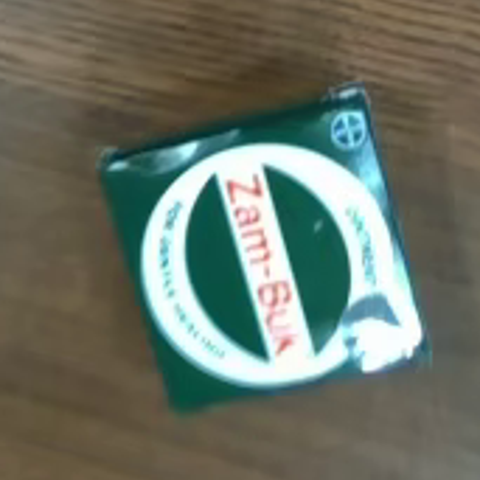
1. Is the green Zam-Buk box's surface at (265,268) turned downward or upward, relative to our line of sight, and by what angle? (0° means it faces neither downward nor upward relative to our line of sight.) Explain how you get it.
Normal (right, down, forward): (-0.02, 0.28, -0.96)
Result: downward by 18 deg
